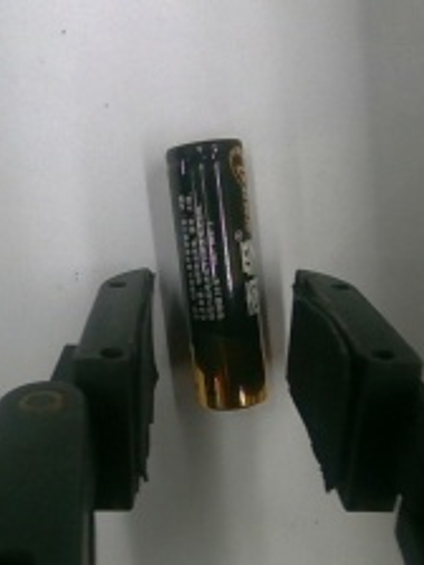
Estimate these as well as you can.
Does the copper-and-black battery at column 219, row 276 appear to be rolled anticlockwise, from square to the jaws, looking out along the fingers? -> Yep.
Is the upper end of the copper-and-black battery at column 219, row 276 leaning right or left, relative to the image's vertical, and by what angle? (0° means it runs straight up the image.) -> Left by 8 degrees.
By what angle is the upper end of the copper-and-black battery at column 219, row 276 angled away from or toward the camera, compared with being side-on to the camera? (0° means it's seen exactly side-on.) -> Toward the camera by 6 degrees.
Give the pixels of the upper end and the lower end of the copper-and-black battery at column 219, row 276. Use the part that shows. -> column 199, row 142 and column 239, row 408
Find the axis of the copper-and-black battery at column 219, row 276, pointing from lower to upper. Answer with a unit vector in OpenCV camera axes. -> (-0.15, -0.98, -0.11)
